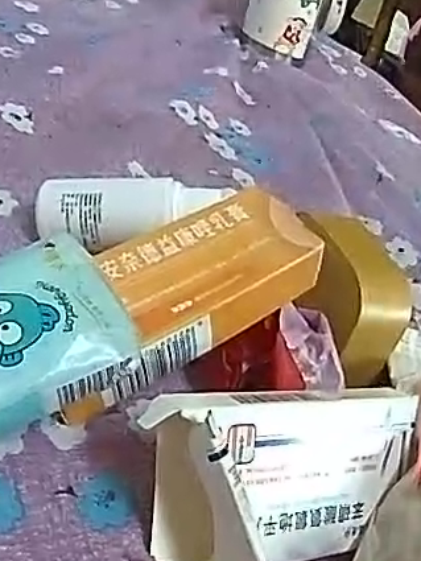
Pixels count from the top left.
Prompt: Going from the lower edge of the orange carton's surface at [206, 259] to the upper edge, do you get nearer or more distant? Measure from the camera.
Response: more distant

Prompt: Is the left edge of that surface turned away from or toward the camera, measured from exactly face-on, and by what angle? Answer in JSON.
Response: {"direction": "away", "degrees": 6}

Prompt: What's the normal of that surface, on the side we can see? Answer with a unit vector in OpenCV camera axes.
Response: [-0.07, -0.72, -0.69]

